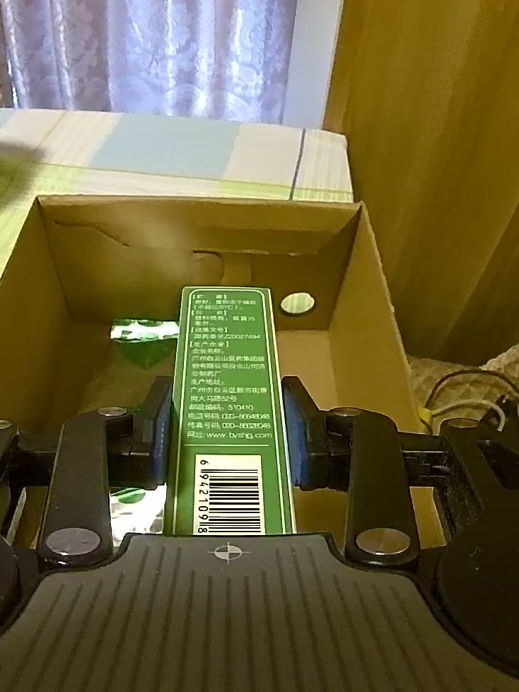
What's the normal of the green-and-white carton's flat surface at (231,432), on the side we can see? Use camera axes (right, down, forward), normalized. [0.05, -0.71, -0.70]
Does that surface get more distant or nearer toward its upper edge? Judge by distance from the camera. More distant.
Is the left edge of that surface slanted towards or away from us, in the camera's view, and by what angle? 1 degree towards us.
